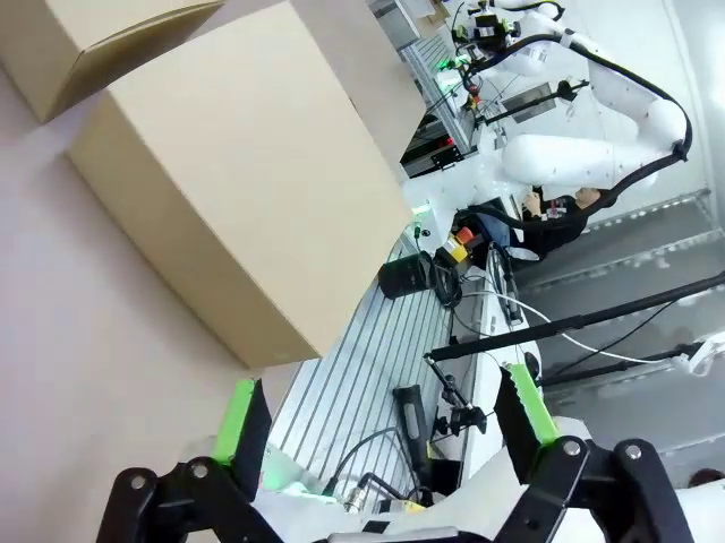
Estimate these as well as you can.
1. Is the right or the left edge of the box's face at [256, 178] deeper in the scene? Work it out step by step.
Normal (right, down, forward): [0.81, -0.21, -0.55]
Result: the right edge
